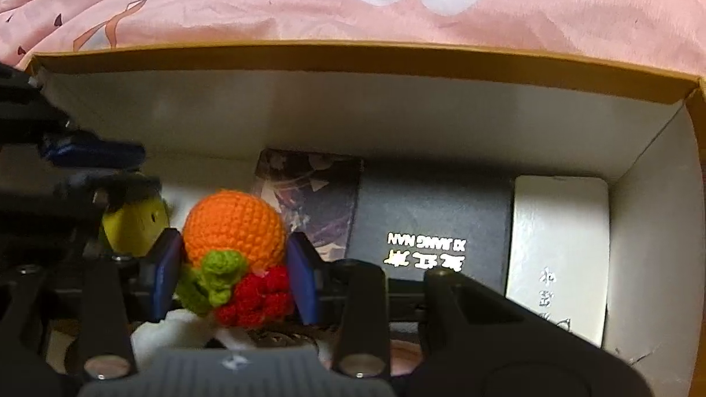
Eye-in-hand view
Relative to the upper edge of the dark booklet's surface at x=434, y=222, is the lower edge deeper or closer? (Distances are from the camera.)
closer

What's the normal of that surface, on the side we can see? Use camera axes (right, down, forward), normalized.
(-0.11, -0.32, -0.94)

